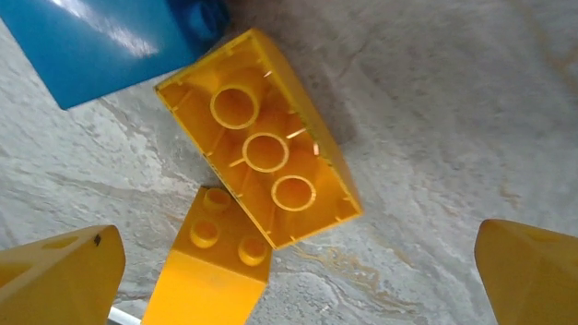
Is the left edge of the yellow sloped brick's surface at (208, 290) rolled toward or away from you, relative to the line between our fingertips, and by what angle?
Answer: away by 1°
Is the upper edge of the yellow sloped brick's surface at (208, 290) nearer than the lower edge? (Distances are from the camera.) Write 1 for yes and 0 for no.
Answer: 1
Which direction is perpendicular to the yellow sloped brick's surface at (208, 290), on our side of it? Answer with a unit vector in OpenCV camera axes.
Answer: x=-0.04, y=0.51, z=-0.86
